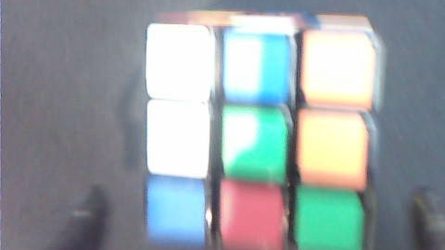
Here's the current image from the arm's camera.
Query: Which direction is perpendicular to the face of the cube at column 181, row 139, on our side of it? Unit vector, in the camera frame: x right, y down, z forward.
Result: [-0.28, 0.32, -0.91]
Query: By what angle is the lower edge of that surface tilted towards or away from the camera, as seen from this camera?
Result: 21° away from the camera.
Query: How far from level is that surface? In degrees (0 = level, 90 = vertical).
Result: 2°.
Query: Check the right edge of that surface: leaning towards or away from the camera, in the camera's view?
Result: Towards the camera.
